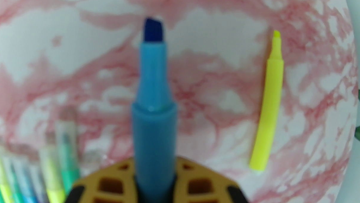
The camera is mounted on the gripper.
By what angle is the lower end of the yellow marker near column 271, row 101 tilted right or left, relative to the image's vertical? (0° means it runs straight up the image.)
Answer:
8 degrees left
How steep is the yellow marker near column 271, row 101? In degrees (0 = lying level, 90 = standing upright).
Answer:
2 degrees
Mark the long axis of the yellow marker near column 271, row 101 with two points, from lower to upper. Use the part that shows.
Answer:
column 256, row 170 and column 276, row 30
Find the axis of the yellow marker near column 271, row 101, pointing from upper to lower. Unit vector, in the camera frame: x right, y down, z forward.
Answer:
[-0.16, 0.99, 0.03]
